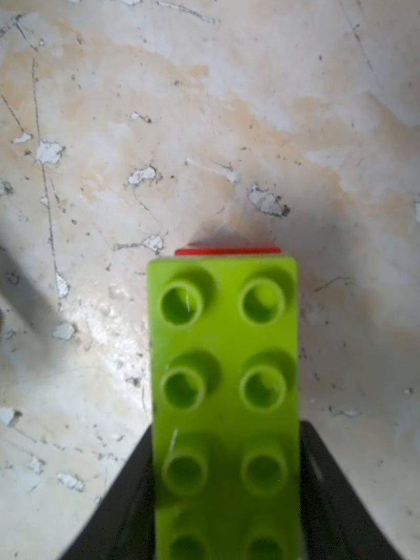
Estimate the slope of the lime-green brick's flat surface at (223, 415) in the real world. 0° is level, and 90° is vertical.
3 deg
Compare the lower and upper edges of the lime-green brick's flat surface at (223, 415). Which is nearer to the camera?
Upper
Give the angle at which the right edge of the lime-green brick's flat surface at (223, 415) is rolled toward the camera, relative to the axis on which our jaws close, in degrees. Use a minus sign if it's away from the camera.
-2
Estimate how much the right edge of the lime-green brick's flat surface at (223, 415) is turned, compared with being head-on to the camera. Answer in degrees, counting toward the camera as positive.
-2
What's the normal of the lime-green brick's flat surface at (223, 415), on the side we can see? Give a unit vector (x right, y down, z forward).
(0.00, 0.15, -0.99)
